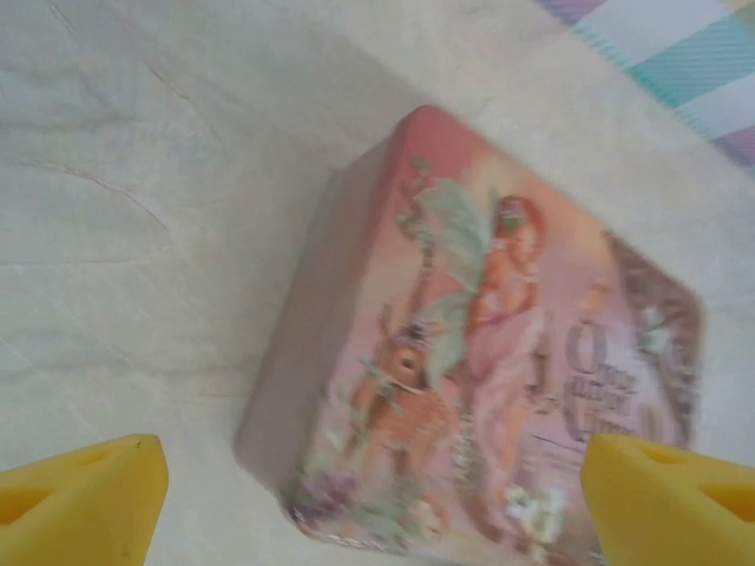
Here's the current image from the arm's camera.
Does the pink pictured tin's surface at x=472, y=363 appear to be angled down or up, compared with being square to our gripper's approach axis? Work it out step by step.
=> Normal (right, down, forward): x=0.51, y=-0.11, z=-0.85
Fingers: x=-0.02, y=-0.44, z=0.90
Result: Up
